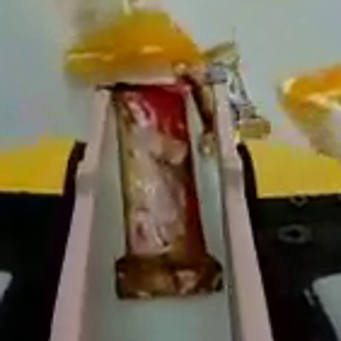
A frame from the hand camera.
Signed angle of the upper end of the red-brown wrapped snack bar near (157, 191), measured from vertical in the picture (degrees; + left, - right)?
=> 7
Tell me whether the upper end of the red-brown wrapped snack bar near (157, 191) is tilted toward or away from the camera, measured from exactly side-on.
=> away
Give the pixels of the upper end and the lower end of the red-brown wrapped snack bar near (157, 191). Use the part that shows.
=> (144, 83) and (172, 298)
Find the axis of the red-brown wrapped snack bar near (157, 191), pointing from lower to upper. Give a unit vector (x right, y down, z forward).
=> [-0.13, -0.98, 0.17]
